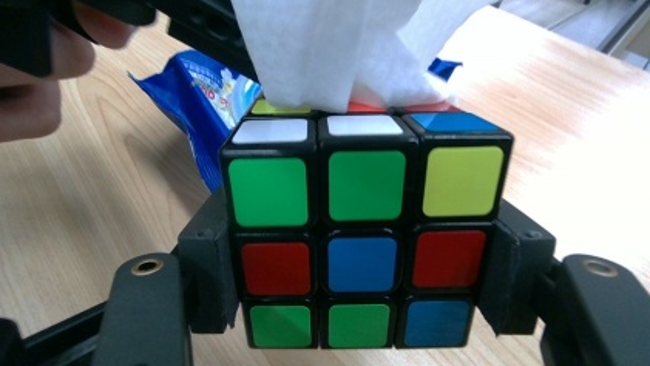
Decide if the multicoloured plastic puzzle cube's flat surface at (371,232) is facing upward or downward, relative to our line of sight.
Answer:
Down
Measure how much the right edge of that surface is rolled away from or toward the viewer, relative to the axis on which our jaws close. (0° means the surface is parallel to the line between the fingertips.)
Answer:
Away by 1 deg
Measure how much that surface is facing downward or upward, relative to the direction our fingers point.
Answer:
Down by 2 deg
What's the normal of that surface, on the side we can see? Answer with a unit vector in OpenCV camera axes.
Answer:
x=0.03, y=0.34, z=-0.94
